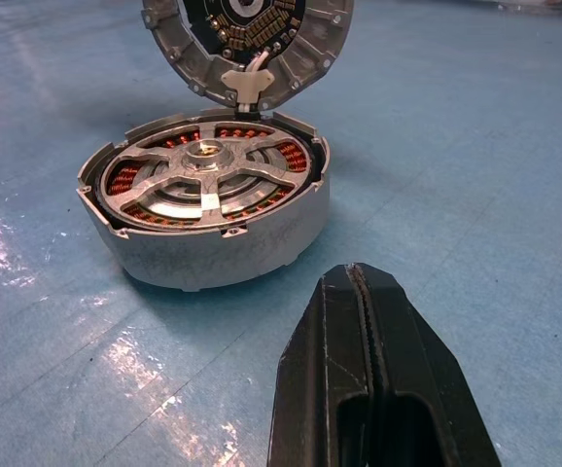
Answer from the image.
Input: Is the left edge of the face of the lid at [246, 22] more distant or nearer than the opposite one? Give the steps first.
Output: Normal (right, down, forward): x=-0.32, y=0.12, z=-0.94
Result: More distant
